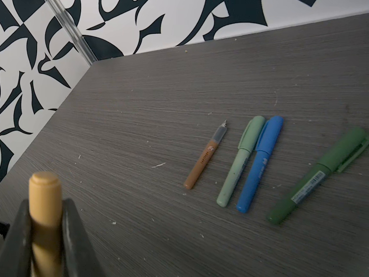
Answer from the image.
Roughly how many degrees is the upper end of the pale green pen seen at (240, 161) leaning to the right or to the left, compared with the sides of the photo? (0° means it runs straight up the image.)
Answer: 24 degrees right.
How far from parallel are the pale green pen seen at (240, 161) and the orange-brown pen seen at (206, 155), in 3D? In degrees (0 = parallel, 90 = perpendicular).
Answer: 4 degrees.
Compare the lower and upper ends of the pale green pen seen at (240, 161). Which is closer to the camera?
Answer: Lower.
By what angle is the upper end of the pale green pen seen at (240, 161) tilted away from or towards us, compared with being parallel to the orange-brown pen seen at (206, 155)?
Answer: 0 degrees.
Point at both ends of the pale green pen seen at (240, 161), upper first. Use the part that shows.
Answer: (259, 115) and (220, 205)
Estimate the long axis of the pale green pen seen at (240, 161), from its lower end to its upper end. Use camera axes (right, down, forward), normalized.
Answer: [0.42, -0.78, 0.47]
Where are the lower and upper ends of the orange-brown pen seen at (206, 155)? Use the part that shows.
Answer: (186, 188) and (227, 120)
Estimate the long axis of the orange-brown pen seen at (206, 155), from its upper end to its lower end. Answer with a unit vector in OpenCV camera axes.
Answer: [-0.48, 0.75, -0.46]
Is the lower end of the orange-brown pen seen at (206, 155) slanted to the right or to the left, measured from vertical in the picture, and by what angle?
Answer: 31 degrees left.
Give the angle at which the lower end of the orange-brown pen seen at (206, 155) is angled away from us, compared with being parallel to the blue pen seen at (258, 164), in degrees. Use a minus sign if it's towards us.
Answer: 0
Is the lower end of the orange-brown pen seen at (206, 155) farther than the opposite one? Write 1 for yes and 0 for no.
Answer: 0
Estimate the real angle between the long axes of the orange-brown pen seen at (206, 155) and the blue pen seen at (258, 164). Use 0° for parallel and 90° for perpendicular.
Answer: 5 degrees.
